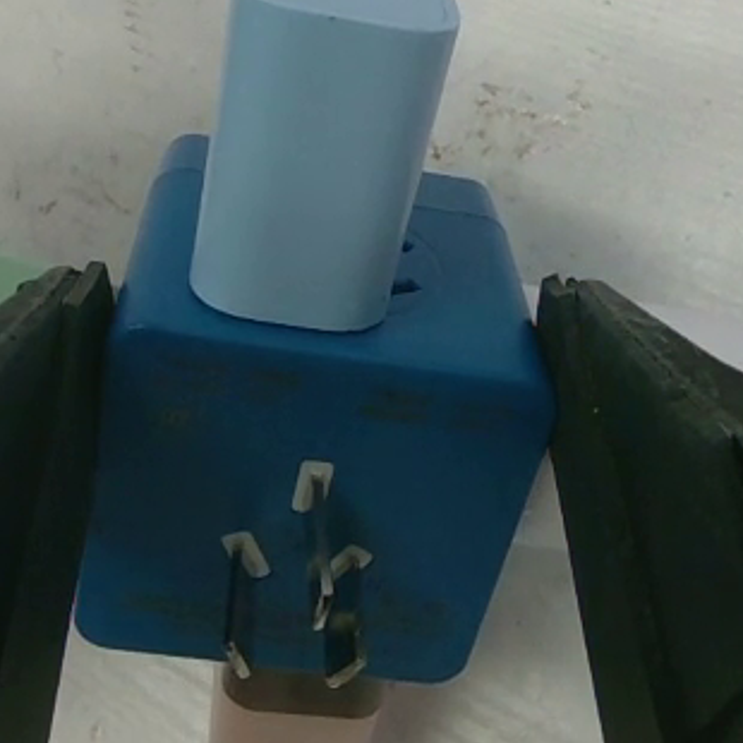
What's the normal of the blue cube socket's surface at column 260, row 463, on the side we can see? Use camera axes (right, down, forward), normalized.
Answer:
(0.03, 0.56, -0.83)
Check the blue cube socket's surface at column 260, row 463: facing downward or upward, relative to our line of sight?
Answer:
downward
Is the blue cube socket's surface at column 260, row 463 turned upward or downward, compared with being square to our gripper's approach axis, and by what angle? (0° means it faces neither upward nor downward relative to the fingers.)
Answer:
upward by 27°
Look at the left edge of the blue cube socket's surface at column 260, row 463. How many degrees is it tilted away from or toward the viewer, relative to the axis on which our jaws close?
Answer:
0°
